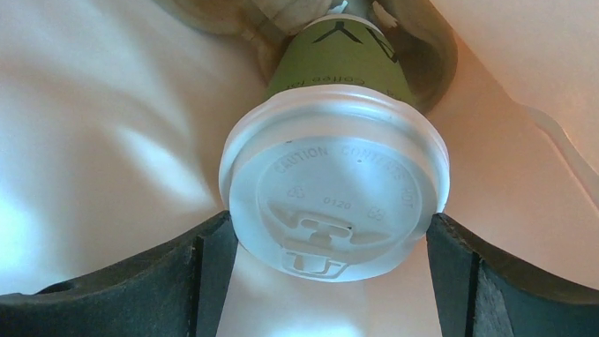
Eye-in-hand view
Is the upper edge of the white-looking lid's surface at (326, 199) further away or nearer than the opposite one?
nearer
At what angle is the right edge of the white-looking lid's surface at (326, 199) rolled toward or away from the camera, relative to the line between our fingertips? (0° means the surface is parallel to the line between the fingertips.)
toward by 1 deg
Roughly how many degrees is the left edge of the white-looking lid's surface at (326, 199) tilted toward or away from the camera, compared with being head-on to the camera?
away by 4 deg
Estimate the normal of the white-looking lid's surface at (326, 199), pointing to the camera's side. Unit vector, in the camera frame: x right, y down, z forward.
x=-0.11, y=0.56, z=-0.82
